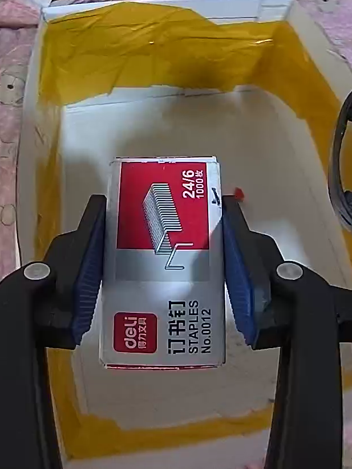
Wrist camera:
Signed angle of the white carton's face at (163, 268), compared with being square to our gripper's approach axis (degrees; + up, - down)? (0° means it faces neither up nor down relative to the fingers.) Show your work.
Normal (right, down, forward): [0.03, -0.18, -0.98]
Fingers: [-0.05, -0.57, 0.82]
Result: 45

